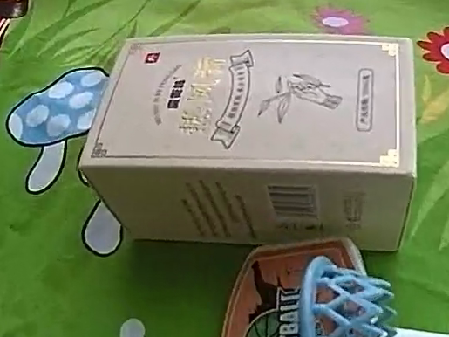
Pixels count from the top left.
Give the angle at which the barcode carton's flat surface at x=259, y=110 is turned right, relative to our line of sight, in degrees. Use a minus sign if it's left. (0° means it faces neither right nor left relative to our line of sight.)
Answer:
-10
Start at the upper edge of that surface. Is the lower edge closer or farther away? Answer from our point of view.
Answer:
closer
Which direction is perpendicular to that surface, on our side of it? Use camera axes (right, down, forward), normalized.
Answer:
x=-0.19, y=-0.52, z=-0.83
